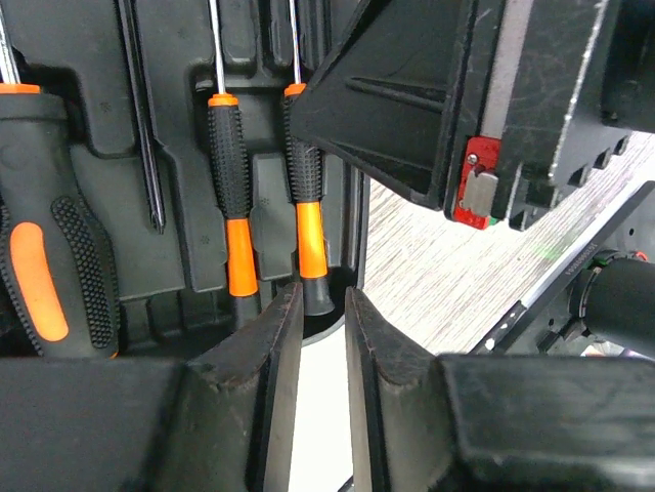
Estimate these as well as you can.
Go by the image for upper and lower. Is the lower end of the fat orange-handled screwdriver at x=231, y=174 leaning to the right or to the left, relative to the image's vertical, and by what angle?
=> Right by 6 degrees.
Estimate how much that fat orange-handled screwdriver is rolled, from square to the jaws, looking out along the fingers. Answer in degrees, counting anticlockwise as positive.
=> 5
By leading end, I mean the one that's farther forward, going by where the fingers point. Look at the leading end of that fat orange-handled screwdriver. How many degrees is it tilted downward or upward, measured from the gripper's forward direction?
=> Up by 53 degrees.
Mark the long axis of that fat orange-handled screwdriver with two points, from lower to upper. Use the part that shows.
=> x=248, y=326 and x=212, y=0
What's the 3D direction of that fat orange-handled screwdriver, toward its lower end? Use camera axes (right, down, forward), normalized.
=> (0.06, 0.97, 0.23)
